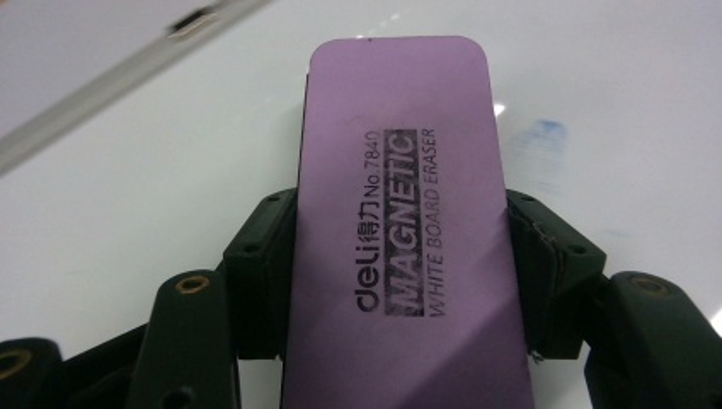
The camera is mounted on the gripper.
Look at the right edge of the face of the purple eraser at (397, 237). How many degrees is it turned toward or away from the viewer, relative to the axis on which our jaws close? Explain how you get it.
Normal (right, down, forward): [-0.03, -0.34, -0.94]
Line between the fingertips: [1.00, 0.00, 0.00]
Result: Toward by 1°
